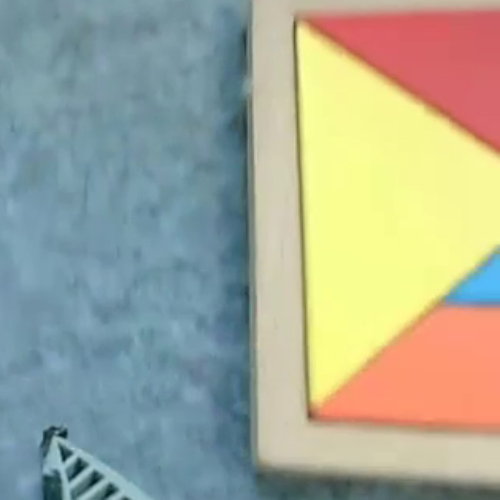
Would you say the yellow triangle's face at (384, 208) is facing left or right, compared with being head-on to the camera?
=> Right
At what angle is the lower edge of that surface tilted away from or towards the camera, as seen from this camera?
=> 32° towards the camera
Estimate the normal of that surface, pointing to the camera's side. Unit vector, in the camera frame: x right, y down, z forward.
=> [0.13, -0.47, -0.87]
